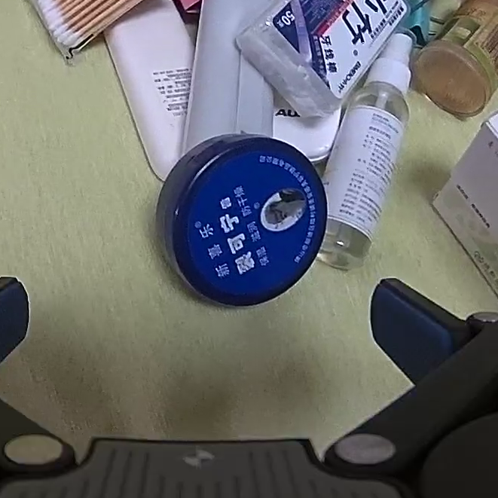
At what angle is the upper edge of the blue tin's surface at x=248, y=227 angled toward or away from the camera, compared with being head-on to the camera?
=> Toward by 16 degrees
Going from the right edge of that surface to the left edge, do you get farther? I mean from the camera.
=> No
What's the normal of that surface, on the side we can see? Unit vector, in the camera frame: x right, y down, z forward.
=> [0.44, 0.27, -0.85]
